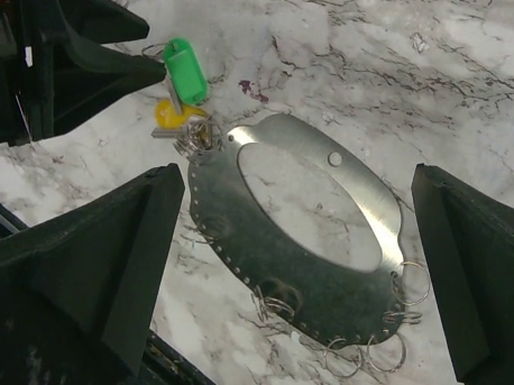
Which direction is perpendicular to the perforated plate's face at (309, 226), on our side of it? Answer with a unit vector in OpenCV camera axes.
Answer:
x=-0.51, y=0.20, z=-0.84
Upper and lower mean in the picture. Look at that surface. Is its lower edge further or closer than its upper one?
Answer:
Further
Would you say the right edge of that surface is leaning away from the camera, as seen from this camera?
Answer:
No
